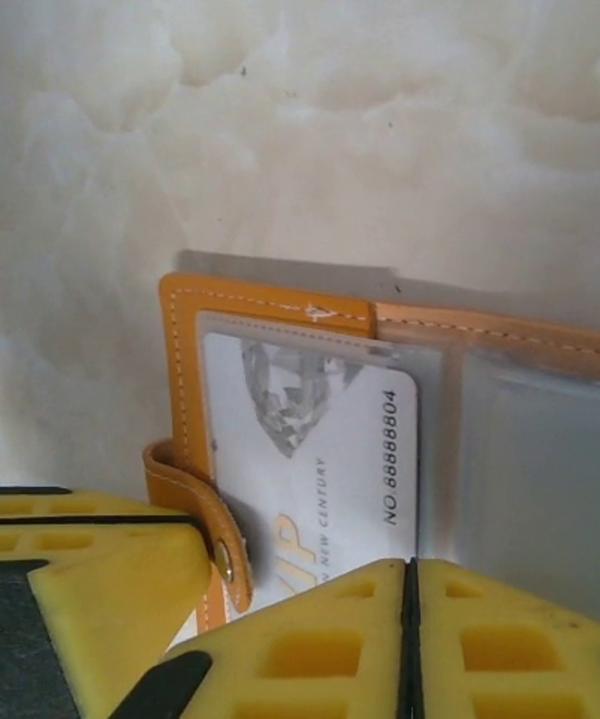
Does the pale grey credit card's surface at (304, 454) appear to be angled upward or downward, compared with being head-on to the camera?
Downward

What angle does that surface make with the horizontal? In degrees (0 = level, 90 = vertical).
0°

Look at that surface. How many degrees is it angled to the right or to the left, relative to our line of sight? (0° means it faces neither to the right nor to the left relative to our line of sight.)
45° to the left

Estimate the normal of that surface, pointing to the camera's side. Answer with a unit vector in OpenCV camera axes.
[-0.68, 0.20, -0.71]

